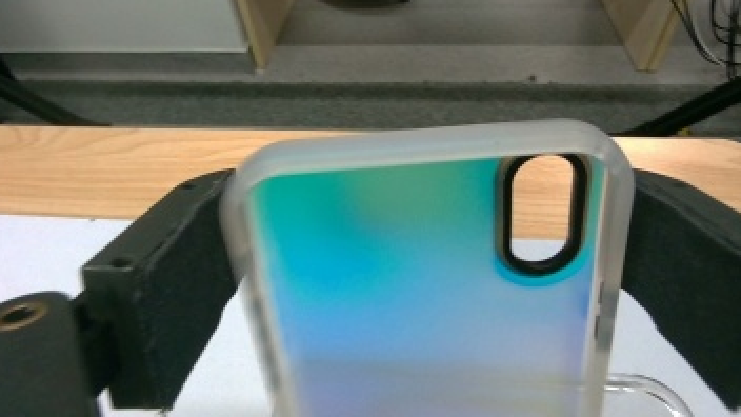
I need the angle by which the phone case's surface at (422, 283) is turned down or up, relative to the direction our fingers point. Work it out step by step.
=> Normal (right, down, forward): (-0.05, 0.44, -0.89)
Fingers: (0.03, -0.40, 0.92)
Result: down by 3°
